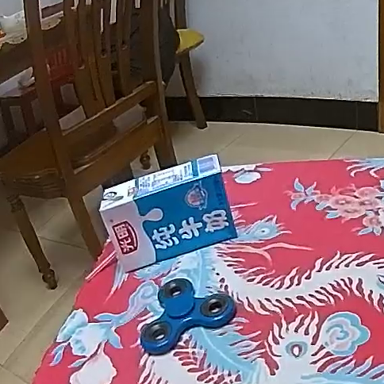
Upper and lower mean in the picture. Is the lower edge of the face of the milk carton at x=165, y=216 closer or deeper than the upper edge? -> deeper
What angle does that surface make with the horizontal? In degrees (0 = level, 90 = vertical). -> 89°
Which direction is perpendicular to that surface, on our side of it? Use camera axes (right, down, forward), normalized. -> (0.07, 0.42, -0.90)
